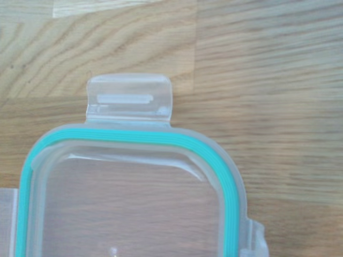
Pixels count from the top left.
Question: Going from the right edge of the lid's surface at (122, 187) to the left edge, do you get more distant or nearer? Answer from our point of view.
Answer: More distant

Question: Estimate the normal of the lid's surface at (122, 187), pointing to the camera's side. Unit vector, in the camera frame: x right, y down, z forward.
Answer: [-0.40, -0.05, -0.92]

